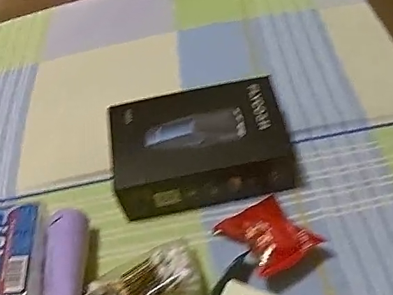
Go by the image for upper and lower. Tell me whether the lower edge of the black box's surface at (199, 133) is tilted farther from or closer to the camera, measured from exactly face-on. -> Closer to the camera
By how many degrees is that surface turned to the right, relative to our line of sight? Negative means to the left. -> -8
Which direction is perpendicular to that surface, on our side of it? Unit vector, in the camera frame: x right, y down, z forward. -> [-0.11, -0.60, -0.80]
